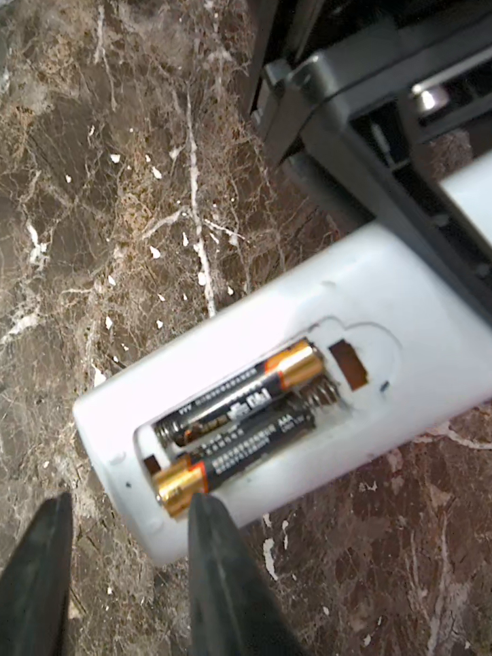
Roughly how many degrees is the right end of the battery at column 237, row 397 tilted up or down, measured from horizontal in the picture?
29° up
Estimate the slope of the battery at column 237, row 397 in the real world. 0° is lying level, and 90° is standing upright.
22°
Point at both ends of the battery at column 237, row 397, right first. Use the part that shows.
column 318, row 351 and column 158, row 441
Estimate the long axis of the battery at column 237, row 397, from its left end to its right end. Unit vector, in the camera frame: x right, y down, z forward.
(0.87, -0.50, -0.01)
